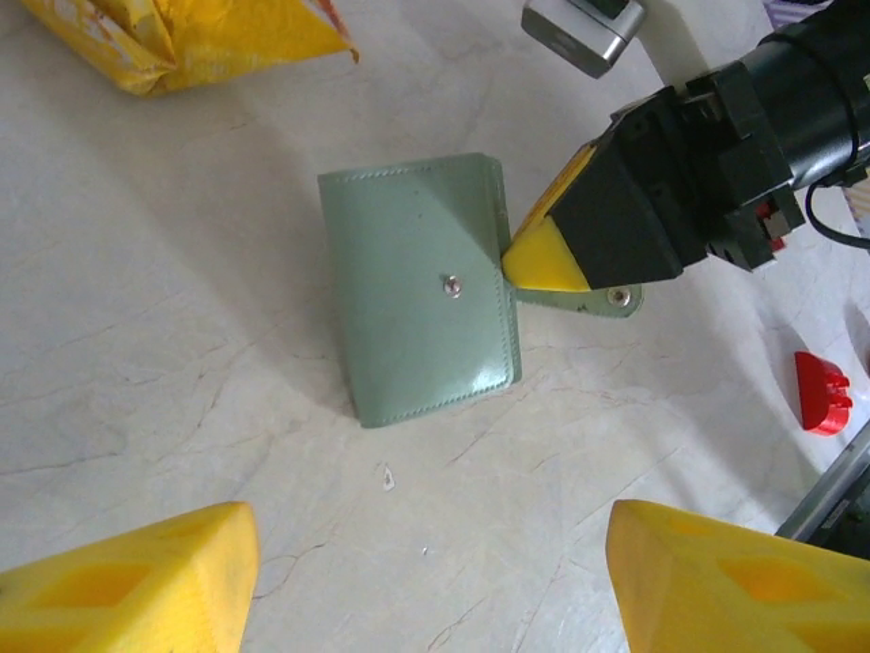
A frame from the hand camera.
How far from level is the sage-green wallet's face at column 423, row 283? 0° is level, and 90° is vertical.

23 degrees.

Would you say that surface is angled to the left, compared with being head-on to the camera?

No.

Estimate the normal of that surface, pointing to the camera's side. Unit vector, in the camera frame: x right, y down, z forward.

(0.43, 0.16, -0.89)

